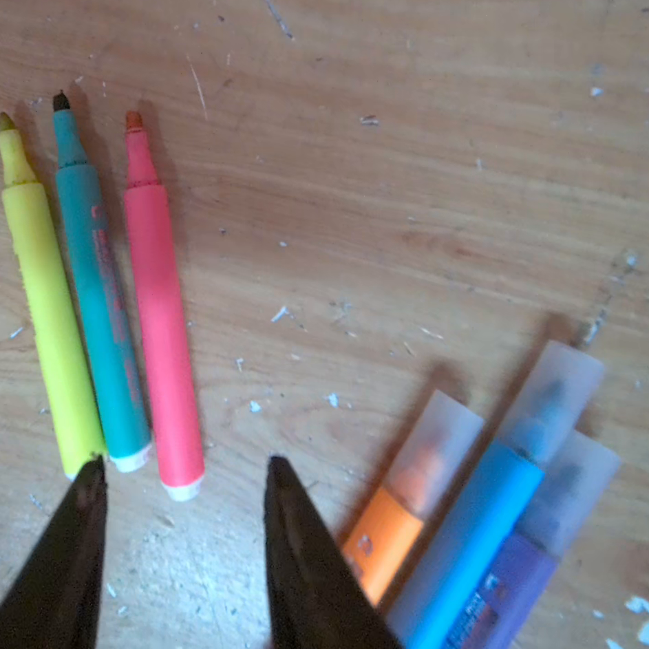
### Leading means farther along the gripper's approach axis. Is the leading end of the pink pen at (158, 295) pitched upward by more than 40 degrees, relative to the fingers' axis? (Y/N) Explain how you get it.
Ends: upper (133, 111); lower (187, 500)
Axis, lower to upper (right, down, forward): [-0.12, -0.97, -0.20]
Fingers: [-0.27, -0.61, 0.74]
Result: Y

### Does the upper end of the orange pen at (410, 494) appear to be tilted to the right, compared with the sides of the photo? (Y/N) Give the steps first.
Ends: upper (460, 404); lower (356, 589)
Result: Y

